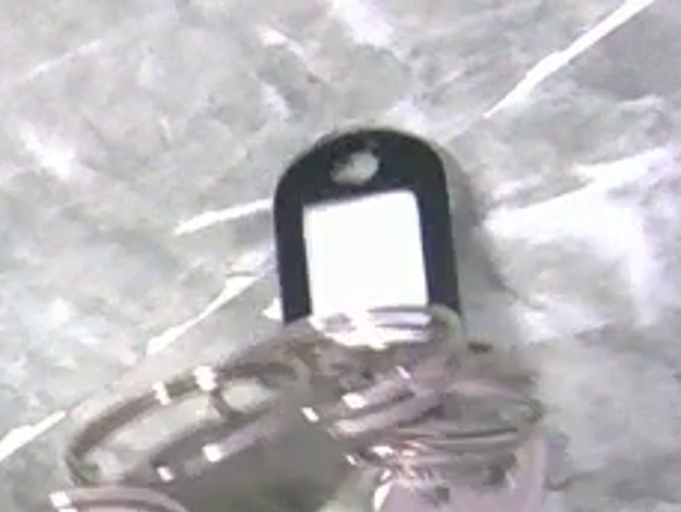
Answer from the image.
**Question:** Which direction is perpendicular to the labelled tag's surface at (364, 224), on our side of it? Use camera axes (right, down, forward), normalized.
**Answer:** [-0.08, -0.19, -0.98]

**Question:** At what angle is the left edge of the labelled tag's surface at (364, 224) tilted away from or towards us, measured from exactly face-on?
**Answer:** 4° away from us

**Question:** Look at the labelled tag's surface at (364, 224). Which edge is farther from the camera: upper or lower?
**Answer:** the upper edge

